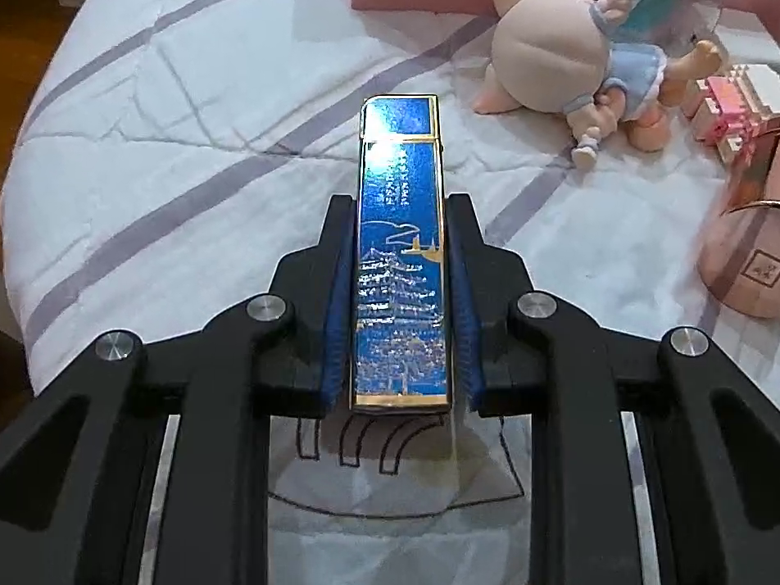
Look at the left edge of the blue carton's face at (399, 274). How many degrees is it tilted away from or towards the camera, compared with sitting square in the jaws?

1 degree away.

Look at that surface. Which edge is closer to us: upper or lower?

Lower.

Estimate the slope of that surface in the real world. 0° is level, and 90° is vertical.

9 degrees.

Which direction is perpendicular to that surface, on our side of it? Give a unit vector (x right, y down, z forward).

(-0.02, -0.39, -0.92)

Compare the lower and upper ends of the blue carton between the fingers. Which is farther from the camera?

Upper.

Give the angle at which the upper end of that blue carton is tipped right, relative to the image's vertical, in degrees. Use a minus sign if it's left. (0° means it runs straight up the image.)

1

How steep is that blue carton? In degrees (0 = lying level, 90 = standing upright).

2 degrees.

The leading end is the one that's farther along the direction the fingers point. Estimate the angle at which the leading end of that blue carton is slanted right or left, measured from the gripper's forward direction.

2 degrees right.

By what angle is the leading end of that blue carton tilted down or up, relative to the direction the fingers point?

28 degrees up.

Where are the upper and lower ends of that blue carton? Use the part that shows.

(405, 95) and (397, 413)

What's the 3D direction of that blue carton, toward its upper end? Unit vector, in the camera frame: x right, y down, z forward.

(0.03, -0.92, 0.39)

